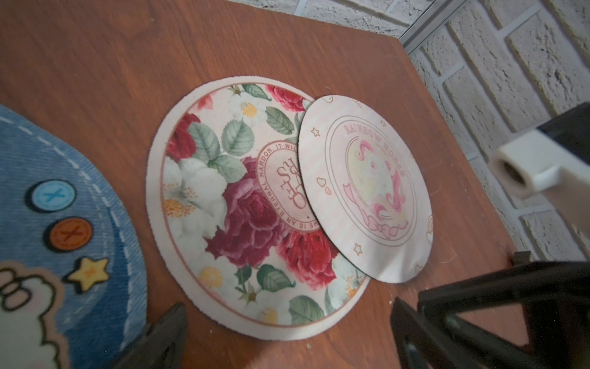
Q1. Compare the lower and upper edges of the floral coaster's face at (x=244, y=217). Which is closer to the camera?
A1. the lower edge

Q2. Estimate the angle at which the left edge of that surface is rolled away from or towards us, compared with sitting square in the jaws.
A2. towards us by 29°

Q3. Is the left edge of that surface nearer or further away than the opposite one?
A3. nearer

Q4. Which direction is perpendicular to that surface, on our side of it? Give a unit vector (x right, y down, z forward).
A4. x=0.50, y=-0.36, z=-0.79

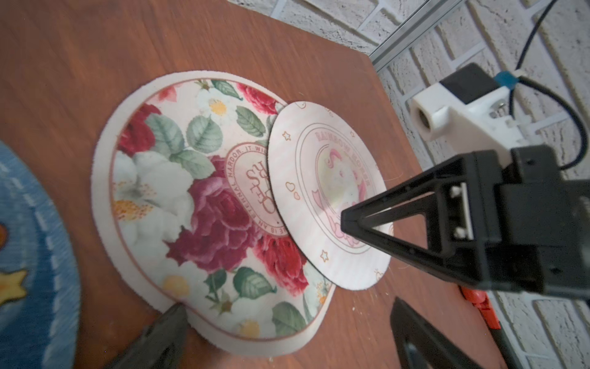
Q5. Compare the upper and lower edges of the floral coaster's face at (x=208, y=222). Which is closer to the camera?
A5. the lower edge

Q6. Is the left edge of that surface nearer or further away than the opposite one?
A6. nearer

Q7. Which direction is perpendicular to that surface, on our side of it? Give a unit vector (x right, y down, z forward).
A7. x=0.62, y=-0.34, z=-0.70

